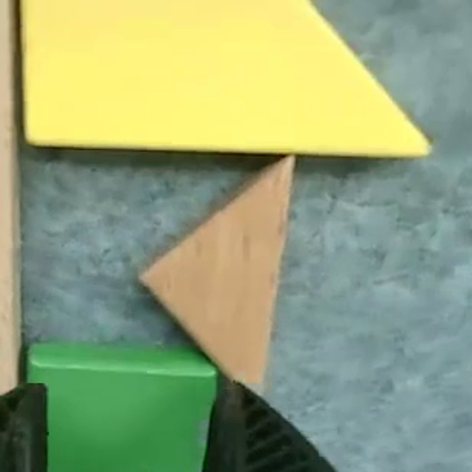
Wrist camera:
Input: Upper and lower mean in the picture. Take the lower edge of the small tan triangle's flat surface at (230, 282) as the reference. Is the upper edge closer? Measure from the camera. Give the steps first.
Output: Normal (right, down, forward): x=0.18, y=0.20, z=-0.96
Result: yes
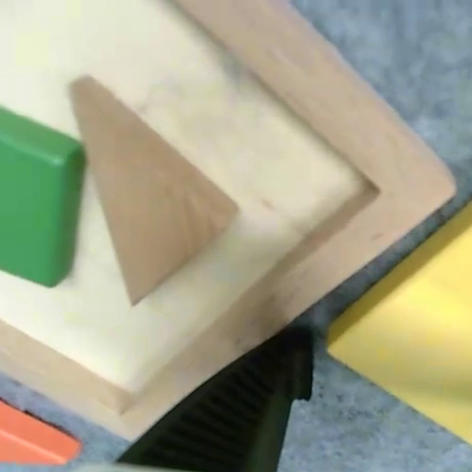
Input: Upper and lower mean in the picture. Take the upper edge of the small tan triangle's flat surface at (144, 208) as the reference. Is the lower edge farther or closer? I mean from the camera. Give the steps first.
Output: Normal (right, down, forward): x=-0.31, y=0.49, z=-0.81
Result: farther
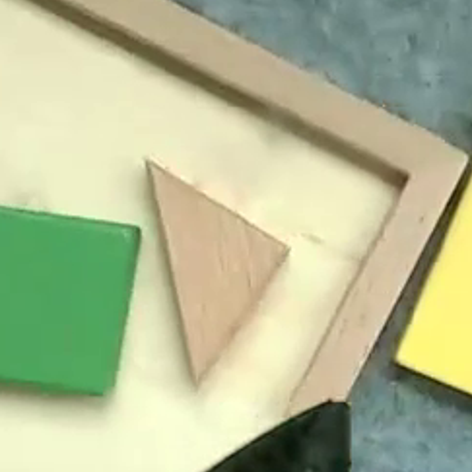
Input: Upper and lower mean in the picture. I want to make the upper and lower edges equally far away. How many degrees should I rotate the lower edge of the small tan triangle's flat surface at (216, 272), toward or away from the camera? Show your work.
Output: Normal (right, down, forward): x=-0.06, y=-0.06, z=-1.00
Result: turn it 1° away from the camera
